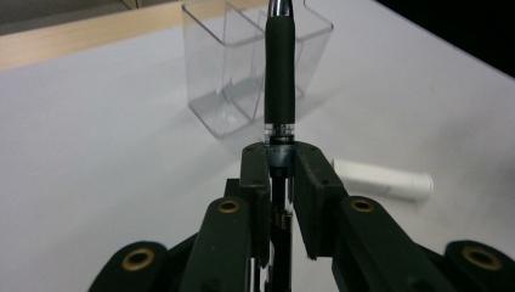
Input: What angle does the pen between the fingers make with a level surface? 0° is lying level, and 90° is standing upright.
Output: 45°
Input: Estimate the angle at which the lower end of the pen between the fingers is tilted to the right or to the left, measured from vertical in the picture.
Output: right by 1°
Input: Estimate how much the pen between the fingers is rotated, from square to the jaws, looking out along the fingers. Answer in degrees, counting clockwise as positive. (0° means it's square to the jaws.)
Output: -2
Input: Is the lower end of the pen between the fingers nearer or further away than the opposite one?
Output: further away
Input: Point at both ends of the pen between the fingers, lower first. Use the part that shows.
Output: [282, 291] and [278, 0]
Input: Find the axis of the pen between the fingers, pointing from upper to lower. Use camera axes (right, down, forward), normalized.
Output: [0.03, 0.99, 0.15]
